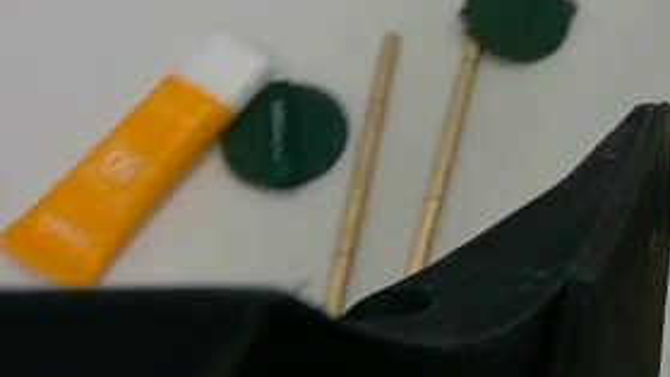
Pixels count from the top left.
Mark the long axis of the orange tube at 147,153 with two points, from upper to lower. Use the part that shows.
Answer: 250,49 and 29,270
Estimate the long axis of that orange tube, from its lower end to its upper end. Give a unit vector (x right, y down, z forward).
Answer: x=0.61, y=-0.78, z=0.15
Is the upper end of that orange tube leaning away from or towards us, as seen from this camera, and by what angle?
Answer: 5° away
